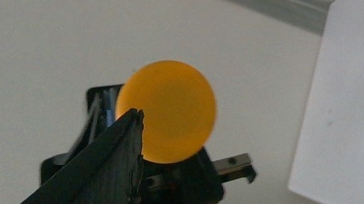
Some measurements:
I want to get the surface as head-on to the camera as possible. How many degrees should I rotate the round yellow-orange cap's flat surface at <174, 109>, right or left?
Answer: Turn it 5 degrees left
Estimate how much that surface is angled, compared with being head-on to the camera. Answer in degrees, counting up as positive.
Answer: 3
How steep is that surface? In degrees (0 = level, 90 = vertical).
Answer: 87 degrees
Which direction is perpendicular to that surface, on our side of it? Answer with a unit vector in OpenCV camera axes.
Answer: x=0.10, y=-0.07, z=-0.99
